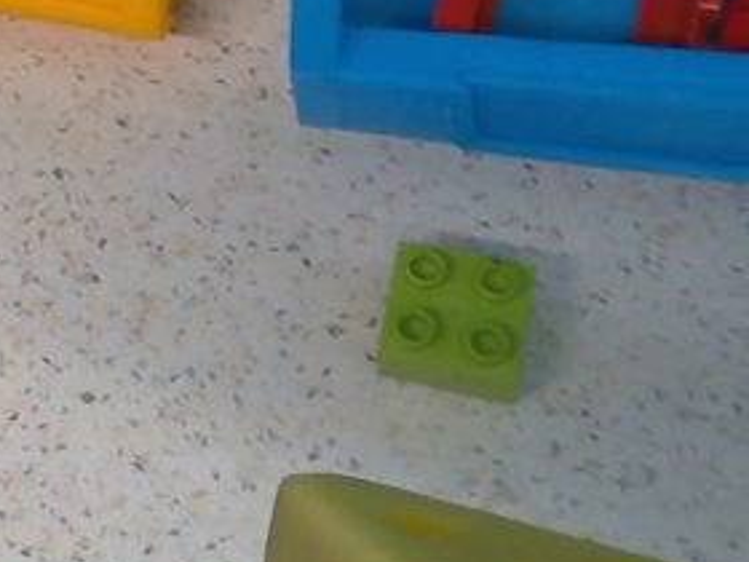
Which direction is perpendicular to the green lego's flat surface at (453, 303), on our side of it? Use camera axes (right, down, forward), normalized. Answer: (-0.05, -0.35, -0.93)
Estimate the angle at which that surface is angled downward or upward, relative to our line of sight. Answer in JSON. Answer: {"direction": "up", "degrees": 20}
